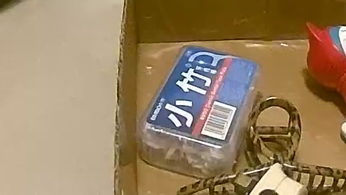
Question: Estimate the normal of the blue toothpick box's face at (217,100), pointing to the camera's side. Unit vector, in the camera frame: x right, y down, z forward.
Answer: x=0.02, y=-0.72, z=-0.70

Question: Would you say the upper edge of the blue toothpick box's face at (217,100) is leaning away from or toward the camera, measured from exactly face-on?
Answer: away

